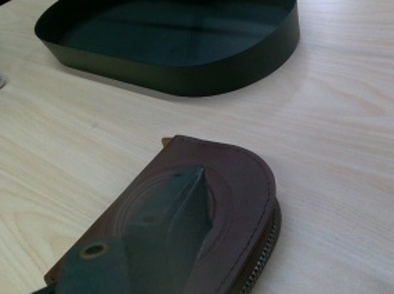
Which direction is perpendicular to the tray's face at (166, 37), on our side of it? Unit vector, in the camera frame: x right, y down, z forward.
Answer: [-0.38, -0.62, -0.69]
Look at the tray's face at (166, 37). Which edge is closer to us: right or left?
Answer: right
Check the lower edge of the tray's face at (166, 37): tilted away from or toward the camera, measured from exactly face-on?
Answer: toward
